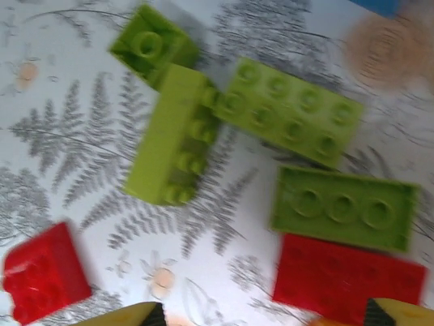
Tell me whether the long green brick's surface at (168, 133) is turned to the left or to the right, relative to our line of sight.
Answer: left
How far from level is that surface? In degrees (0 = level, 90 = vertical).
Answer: 0 deg
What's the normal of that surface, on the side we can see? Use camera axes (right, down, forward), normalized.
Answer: (-0.31, -0.15, -0.94)
